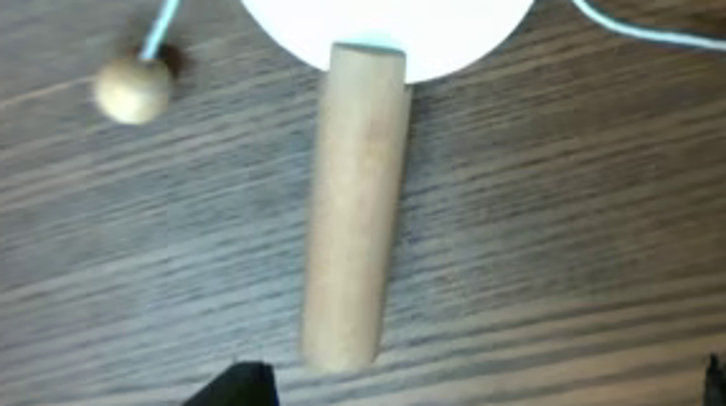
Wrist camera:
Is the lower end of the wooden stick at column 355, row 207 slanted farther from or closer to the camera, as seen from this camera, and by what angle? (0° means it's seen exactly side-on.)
26 degrees farther from the camera.
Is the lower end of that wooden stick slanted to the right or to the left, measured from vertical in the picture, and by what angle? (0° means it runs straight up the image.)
7 degrees to the left.
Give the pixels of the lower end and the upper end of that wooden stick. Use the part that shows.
column 336, row 372 and column 374, row 49
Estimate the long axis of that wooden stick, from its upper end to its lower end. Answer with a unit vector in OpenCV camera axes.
[-0.10, 0.90, 0.42]
